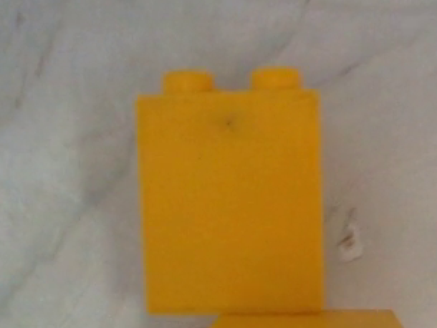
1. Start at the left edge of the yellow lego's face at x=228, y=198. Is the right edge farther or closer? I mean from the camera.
closer
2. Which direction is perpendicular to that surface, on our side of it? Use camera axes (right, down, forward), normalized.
(-0.16, -0.02, -0.99)
